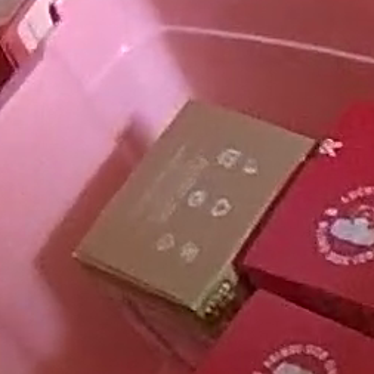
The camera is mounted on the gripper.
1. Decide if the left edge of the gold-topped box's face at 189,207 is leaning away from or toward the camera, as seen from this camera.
away
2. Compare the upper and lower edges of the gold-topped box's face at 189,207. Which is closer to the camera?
lower
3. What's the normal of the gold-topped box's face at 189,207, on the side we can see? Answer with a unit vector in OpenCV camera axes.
[-0.45, -0.60, -0.65]
